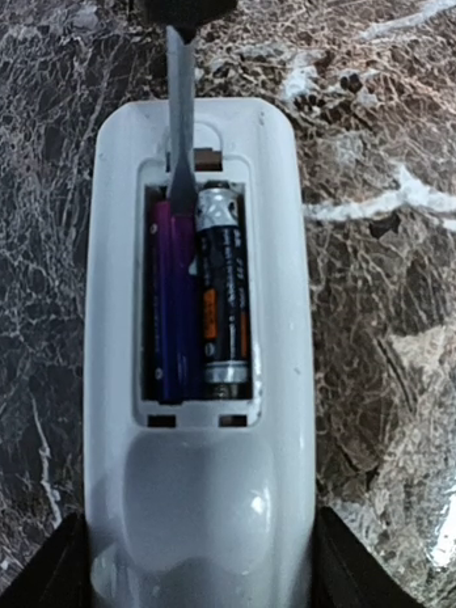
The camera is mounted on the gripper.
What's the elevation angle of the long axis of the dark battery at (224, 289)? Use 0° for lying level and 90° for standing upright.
13 degrees

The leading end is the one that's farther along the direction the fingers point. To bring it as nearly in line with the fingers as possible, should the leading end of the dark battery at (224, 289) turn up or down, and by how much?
turn it 54 degrees down

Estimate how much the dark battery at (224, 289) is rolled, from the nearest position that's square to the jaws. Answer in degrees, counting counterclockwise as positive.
3

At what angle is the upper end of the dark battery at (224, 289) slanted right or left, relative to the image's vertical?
4 degrees left

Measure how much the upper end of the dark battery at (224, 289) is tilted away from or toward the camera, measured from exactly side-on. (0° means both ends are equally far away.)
13 degrees away

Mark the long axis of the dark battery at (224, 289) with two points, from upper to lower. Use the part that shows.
(215, 181) and (231, 398)

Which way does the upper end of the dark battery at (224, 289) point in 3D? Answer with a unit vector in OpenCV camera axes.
[-0.07, -0.98, 0.18]

